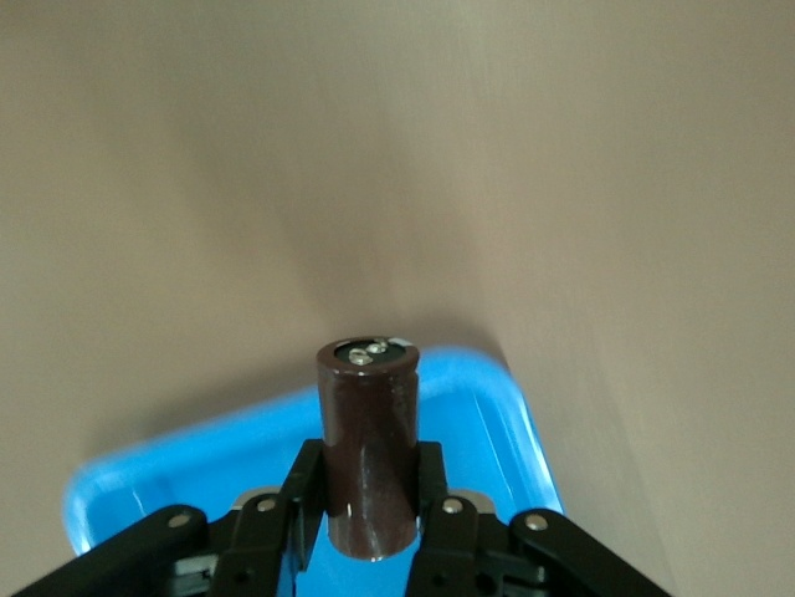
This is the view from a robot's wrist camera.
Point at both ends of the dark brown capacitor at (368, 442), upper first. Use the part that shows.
(365, 337) and (372, 560)
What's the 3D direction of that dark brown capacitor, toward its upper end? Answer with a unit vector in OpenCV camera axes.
[-0.02, -0.98, -0.17]
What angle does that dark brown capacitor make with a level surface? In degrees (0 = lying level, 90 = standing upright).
2°.
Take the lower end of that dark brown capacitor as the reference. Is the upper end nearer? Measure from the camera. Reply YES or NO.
YES
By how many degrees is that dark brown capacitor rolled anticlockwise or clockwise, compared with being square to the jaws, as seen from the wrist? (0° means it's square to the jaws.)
0°.
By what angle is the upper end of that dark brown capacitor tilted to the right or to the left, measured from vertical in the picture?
Left by 2°.
